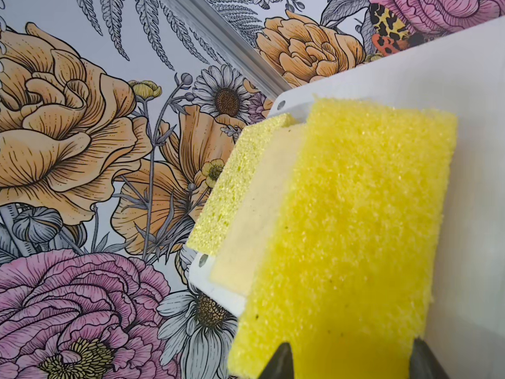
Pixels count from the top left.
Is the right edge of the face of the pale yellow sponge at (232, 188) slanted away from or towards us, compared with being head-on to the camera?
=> Towards
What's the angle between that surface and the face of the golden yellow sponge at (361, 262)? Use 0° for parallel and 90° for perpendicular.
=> 33 deg
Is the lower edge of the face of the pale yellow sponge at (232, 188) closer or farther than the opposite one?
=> Closer
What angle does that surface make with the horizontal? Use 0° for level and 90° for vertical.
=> 1 deg
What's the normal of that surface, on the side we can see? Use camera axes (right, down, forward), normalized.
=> (-0.78, -0.47, -0.42)
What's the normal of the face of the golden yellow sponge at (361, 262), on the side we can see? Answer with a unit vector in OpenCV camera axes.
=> (-0.41, -0.35, -0.84)
